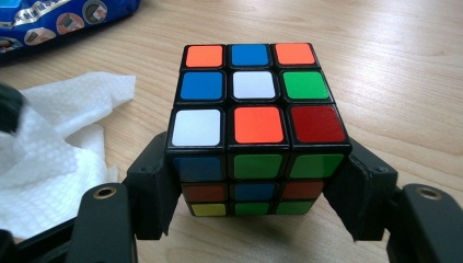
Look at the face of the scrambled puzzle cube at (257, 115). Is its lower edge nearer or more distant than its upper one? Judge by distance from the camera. Nearer.
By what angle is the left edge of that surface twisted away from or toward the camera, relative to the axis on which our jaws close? 1° away.
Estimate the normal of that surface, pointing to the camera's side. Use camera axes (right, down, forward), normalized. x=0.00, y=-0.56, z=-0.83
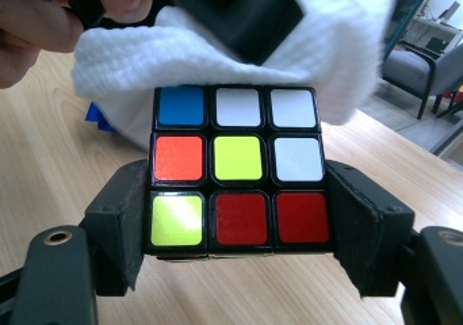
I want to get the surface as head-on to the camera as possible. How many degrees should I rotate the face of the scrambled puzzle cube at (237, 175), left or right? Turn it 8° left.
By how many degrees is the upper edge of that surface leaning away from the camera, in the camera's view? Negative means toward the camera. 14
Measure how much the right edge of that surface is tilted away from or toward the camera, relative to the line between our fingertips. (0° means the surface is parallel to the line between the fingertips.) 2° away.
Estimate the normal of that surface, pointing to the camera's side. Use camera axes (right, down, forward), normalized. x=0.11, y=-0.28, z=-0.95
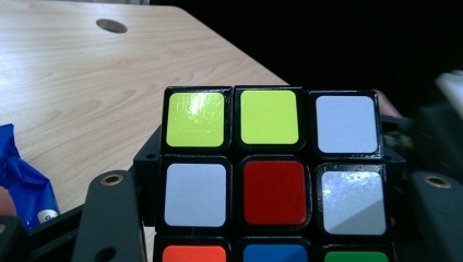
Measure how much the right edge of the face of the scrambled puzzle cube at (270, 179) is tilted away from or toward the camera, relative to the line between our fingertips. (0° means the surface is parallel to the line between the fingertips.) 4° toward.
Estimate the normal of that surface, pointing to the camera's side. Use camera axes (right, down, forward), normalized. x=-0.06, y=-0.15, z=-0.99
